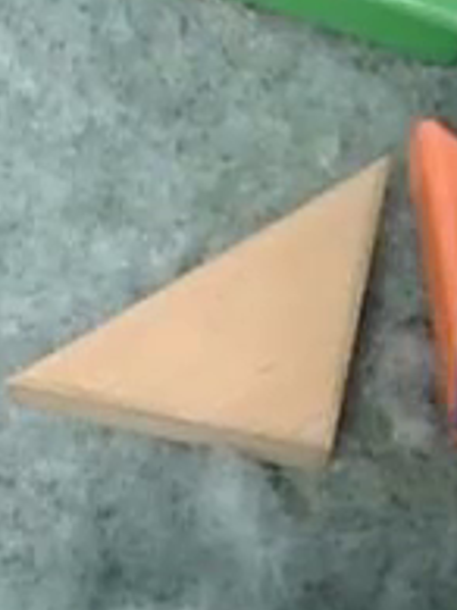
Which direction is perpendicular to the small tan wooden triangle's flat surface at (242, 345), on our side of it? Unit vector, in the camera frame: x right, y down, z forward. (-0.02, -0.43, -0.90)
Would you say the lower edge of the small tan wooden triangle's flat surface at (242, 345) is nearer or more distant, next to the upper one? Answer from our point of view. nearer
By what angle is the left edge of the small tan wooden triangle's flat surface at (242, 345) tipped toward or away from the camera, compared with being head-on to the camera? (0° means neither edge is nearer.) away by 1 degree
